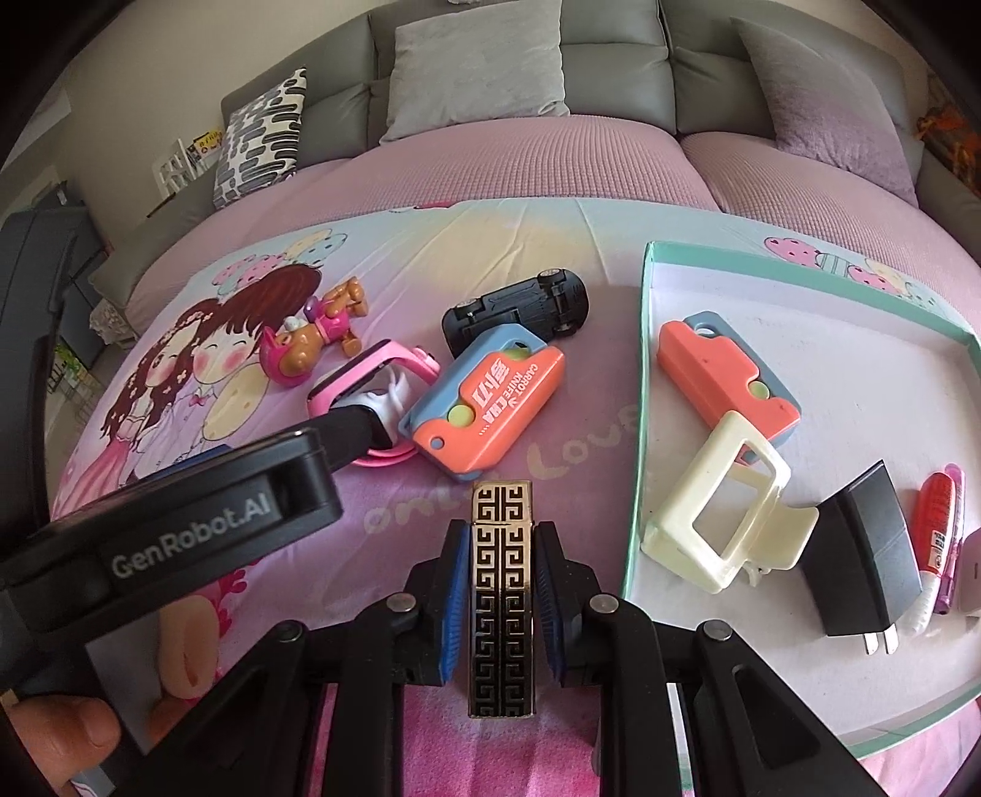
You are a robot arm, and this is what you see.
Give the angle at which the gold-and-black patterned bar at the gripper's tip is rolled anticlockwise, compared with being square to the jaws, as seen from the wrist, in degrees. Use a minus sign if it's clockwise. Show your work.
Ends: upper (499, 481); lower (503, 717)
Axis, lower to upper (right, down, forward): [-0.01, -0.85, 0.53]
Fingers: [0.02, -0.17, 0.99]
Result: 1

